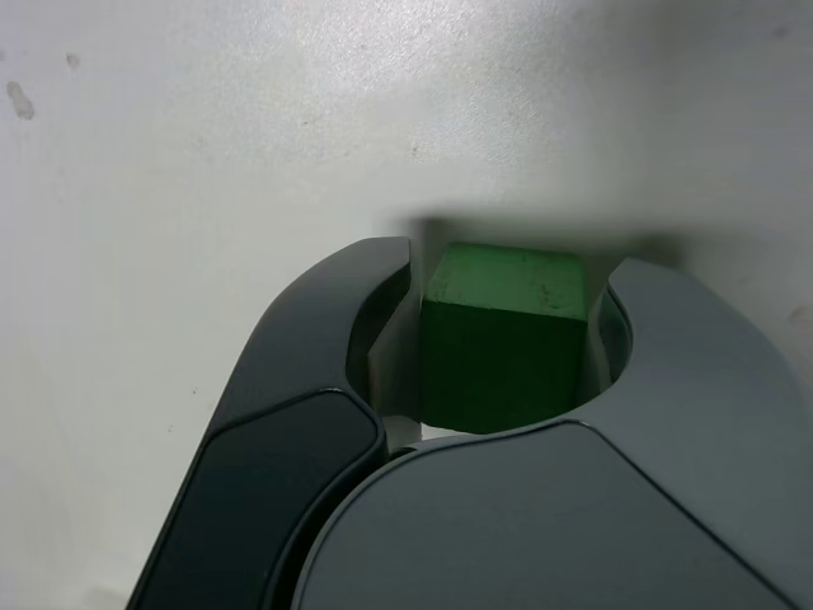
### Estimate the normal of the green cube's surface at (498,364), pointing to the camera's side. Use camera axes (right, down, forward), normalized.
x=-0.24, y=0.32, z=-0.92

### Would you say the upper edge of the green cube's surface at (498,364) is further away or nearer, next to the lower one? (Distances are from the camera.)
Nearer

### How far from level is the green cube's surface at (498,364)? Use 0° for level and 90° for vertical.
10 degrees

